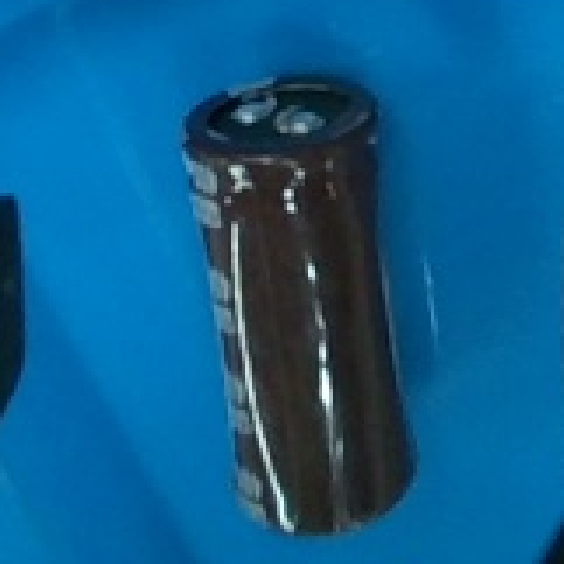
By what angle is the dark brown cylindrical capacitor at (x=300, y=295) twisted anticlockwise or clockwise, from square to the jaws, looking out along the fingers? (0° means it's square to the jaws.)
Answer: 5° anticlockwise
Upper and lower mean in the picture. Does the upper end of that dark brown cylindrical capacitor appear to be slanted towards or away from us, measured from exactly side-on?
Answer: towards us
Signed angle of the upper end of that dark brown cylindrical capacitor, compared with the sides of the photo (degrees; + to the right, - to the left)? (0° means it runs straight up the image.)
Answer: -7
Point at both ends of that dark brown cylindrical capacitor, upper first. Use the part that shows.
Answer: (x=273, y=80) and (x=331, y=532)
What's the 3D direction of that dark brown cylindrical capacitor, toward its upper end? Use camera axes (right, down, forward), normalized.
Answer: x=-0.13, y=-0.89, z=-0.43
